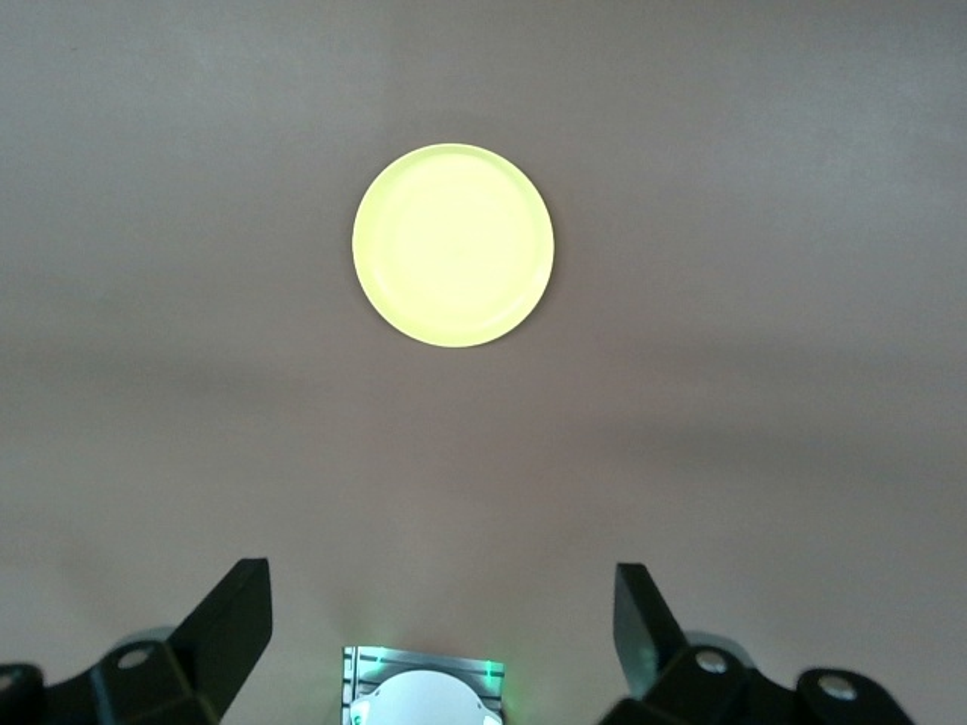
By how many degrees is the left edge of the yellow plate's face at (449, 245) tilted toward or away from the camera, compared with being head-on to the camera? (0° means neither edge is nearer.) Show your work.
Normal (right, down, forward): [-0.05, 0.29, -0.96]
Result: Away from the camera by 6 degrees.
